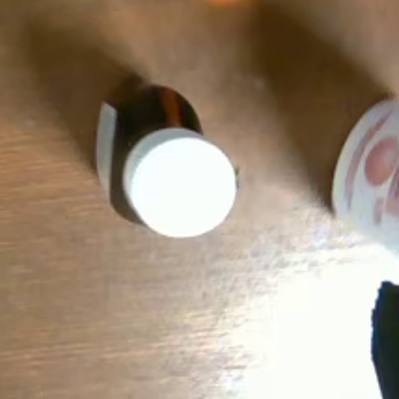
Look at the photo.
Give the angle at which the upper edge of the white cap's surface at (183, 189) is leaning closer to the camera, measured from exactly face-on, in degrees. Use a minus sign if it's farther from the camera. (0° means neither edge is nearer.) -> 13
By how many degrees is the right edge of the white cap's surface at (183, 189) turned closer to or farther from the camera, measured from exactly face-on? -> 12 degrees farther
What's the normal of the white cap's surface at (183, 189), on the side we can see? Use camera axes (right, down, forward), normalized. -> [0.23, 0.24, -0.94]
